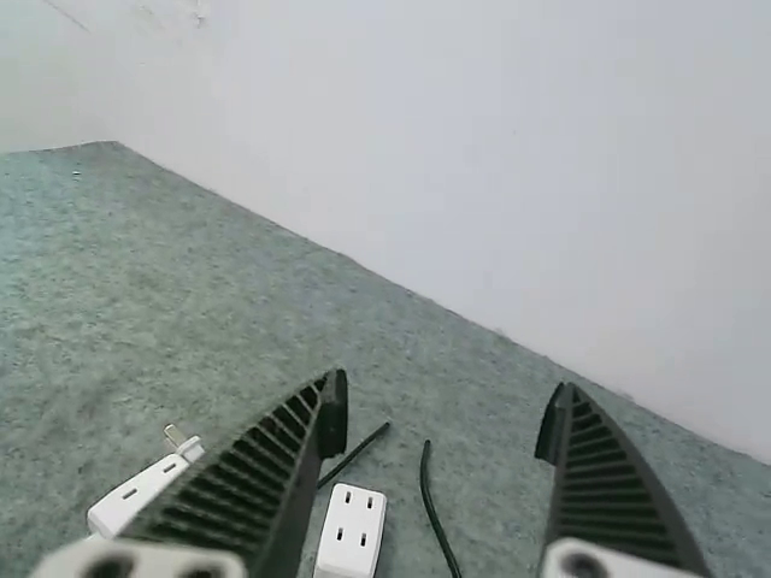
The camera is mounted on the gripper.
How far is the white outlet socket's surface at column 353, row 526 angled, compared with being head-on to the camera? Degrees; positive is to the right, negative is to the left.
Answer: 10
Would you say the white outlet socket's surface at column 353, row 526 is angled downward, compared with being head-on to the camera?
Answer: Nope.
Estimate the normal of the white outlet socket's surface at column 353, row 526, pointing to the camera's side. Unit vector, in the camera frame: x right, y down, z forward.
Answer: [0.18, -0.85, -0.49]
